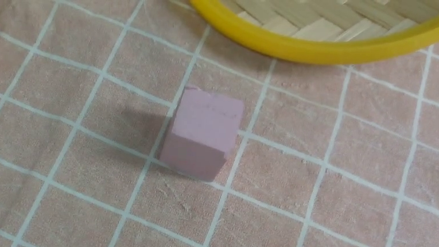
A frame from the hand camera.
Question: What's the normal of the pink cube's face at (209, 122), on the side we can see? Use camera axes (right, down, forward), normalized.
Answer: x=0.28, y=-0.52, z=-0.81

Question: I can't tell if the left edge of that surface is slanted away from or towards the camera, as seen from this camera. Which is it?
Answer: towards

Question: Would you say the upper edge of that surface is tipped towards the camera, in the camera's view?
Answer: no

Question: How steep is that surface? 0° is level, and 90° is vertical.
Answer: 0°

